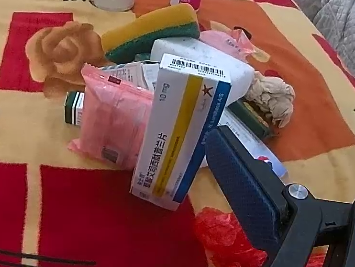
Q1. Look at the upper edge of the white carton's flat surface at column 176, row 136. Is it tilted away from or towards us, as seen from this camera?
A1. Towards.

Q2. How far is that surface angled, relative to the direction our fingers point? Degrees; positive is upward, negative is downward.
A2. -10

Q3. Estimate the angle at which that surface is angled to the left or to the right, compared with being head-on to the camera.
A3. 13 degrees left.

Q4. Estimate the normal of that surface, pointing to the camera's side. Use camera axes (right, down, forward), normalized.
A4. (-0.17, 0.62, -0.77)

